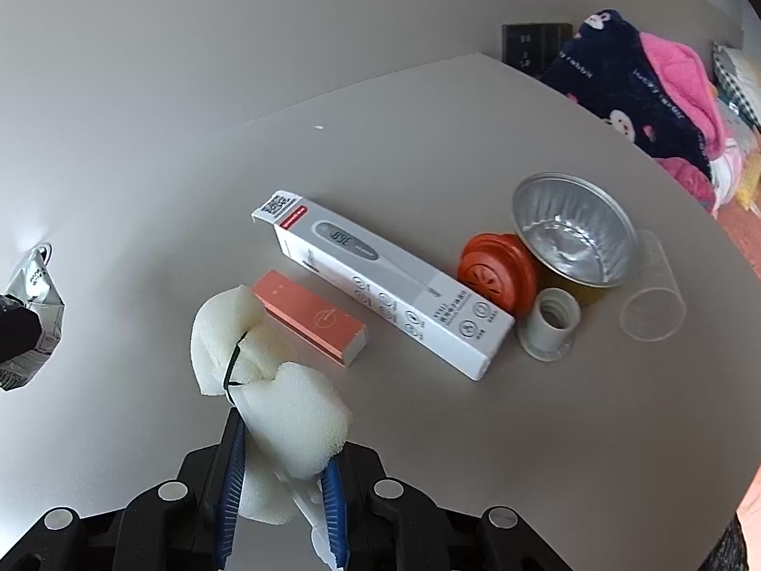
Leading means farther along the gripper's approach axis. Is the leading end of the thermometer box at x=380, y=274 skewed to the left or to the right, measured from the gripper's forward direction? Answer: To the left
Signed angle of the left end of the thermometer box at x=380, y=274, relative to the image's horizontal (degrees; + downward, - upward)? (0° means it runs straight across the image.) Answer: -33
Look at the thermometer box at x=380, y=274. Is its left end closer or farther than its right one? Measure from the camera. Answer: Farther
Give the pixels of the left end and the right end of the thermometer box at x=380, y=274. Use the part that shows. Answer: x=258, y=202 and x=496, y=354
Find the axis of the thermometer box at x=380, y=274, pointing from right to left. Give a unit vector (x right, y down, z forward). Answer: x=-0.77, y=-0.50, z=0.39
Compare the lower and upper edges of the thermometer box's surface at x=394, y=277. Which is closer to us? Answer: The lower edge
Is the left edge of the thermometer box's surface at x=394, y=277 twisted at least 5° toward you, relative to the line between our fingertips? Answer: No
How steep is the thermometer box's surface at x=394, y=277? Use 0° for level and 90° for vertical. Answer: 2°
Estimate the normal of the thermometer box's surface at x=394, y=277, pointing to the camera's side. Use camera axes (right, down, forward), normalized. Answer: x=-0.07, y=-0.56, z=-0.83
